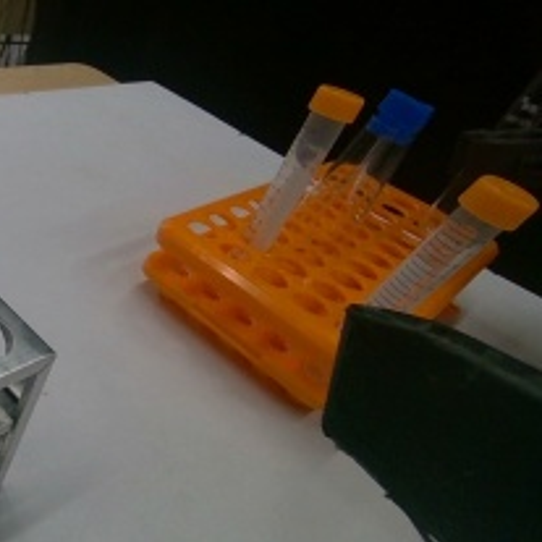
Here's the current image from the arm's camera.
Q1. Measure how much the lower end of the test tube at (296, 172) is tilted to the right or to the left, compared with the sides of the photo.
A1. Left by 30°.

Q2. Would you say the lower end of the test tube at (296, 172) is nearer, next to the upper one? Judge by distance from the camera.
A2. No.

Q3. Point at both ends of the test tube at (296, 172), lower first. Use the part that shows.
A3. (255, 245) and (343, 90)

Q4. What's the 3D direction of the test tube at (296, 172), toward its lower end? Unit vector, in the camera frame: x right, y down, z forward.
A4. (-0.44, 0.82, 0.37)

